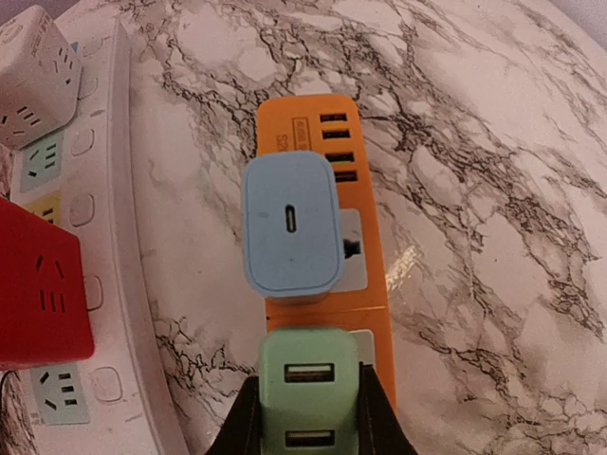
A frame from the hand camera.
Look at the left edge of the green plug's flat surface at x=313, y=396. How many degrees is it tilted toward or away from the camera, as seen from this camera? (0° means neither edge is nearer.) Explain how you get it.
Normal (right, down, forward): x=0.01, y=-0.31, z=-0.95
Result: 2° toward the camera.
